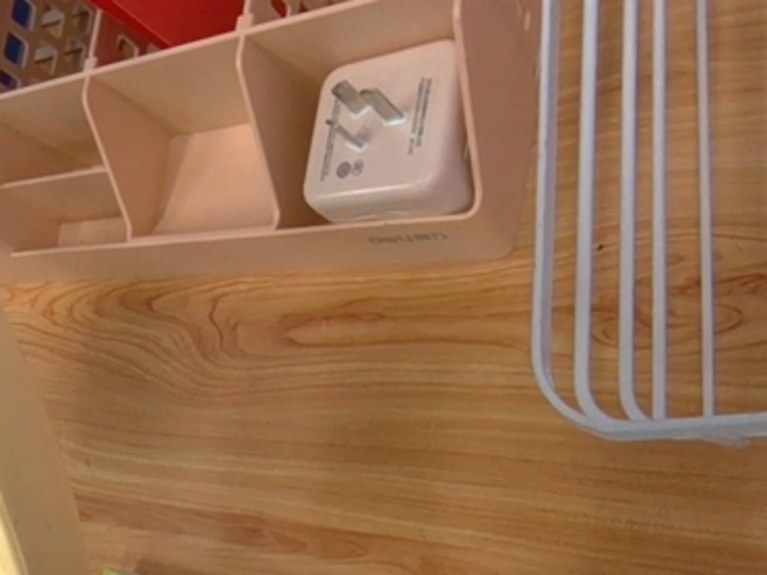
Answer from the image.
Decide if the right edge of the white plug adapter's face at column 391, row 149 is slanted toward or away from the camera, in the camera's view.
toward
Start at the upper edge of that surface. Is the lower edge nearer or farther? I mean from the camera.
nearer
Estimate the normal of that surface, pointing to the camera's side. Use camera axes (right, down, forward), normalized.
x=-0.47, y=-0.28, z=-0.84
